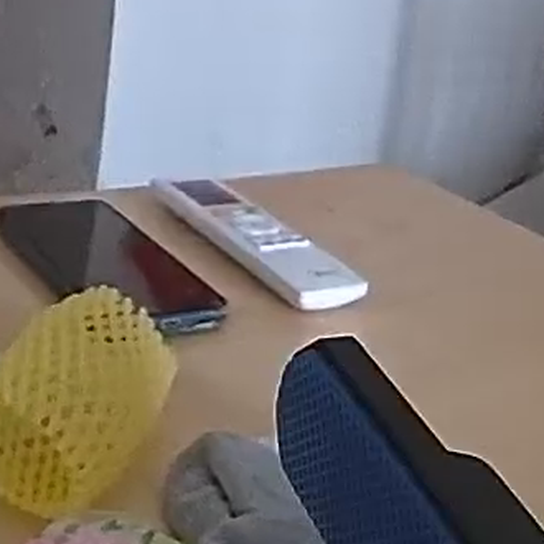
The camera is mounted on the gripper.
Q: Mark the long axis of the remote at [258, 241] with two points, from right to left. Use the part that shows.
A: [355, 310] and [159, 173]
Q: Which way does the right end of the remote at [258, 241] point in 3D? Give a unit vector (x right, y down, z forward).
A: [0.56, 0.41, -0.72]
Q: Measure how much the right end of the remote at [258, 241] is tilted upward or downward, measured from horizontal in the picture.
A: 35 degrees down
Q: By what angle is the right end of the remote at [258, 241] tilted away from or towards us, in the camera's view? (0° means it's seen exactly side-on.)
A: 48 degrees towards
